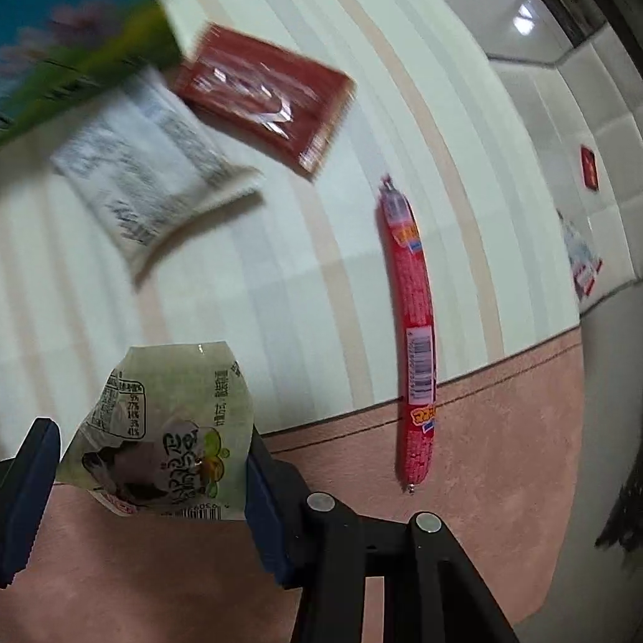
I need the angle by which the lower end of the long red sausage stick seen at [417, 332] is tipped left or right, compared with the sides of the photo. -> right by 5 degrees
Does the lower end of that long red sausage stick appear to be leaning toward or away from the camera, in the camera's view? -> away
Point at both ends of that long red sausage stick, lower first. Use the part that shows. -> [414, 492] and [389, 175]
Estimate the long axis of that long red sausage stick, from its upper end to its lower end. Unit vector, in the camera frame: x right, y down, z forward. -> [0.14, 0.98, 0.11]
